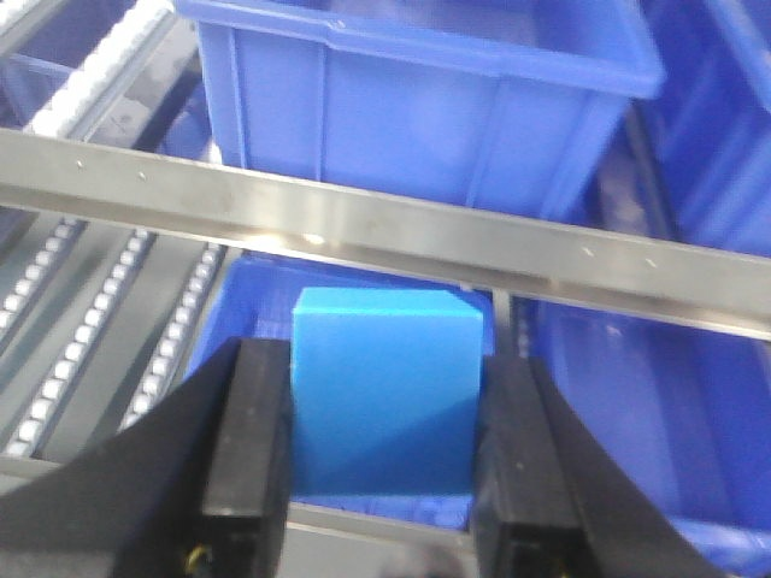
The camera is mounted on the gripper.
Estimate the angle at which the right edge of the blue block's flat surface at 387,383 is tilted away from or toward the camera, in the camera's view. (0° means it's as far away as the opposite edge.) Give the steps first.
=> Normal (right, down, forward): (0.06, 0.29, -0.96)
Result: 4° away
